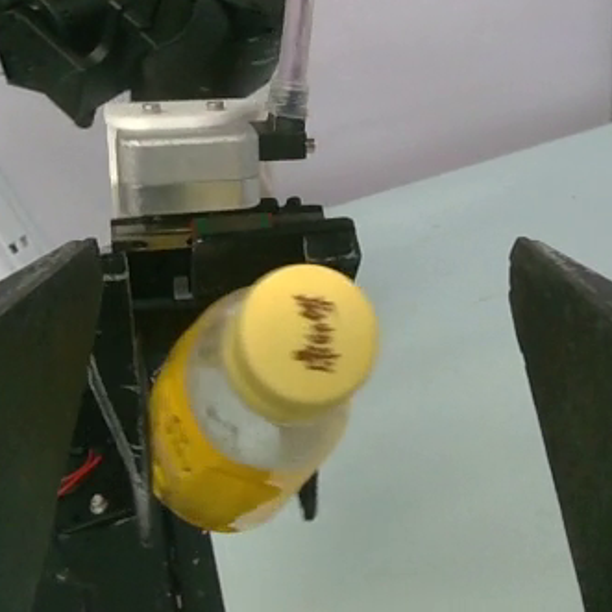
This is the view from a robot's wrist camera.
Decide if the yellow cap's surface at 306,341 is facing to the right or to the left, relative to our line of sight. Right
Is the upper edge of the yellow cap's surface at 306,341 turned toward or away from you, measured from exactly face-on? Away
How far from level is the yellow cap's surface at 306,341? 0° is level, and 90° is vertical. 35°
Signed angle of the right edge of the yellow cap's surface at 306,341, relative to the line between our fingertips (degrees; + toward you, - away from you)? -10
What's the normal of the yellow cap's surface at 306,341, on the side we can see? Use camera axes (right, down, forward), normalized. x=0.17, y=-0.34, z=-0.92
